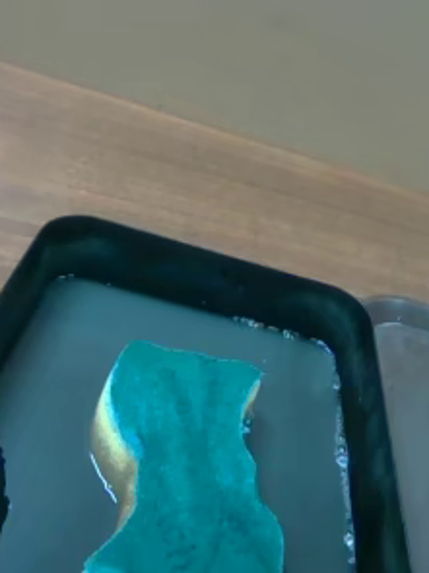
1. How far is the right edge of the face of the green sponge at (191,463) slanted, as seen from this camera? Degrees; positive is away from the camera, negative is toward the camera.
17
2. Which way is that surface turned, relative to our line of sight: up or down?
Up.
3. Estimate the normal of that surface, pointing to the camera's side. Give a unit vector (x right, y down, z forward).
(0.27, -0.76, -0.59)
